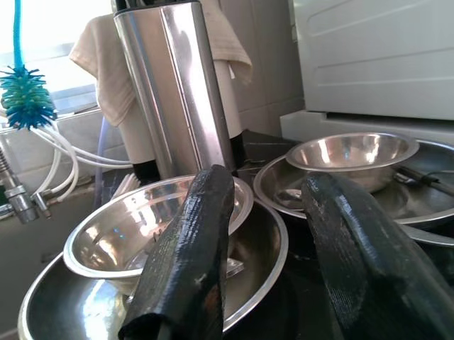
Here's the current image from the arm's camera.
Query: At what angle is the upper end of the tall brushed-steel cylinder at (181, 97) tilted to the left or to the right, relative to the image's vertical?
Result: 15 degrees to the left.
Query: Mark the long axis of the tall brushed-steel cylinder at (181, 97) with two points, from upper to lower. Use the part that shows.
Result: (155, 3) and (203, 179)
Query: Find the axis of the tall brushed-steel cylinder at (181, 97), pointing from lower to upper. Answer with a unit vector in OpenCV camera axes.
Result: (-0.23, -0.93, -0.30)
